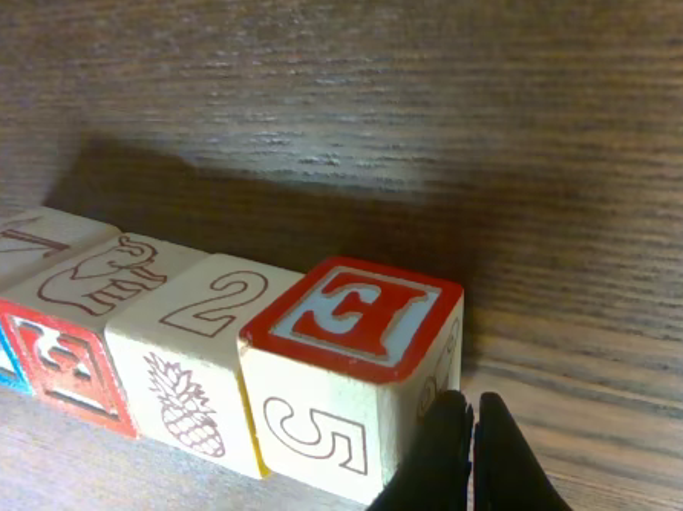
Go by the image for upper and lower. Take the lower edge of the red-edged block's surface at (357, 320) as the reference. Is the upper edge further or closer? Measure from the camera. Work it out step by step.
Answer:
Normal (right, down, forward): (-0.11, -0.82, -0.56)
Result: Further
